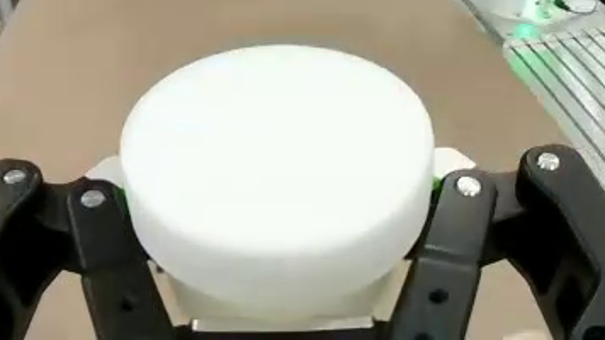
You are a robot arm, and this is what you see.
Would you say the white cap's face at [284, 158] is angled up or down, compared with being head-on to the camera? up
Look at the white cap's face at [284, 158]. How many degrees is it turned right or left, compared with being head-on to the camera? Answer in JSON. {"direction": "left", "degrees": 3}
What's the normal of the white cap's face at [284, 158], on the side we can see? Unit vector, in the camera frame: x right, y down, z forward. (-0.03, -0.66, -0.75)
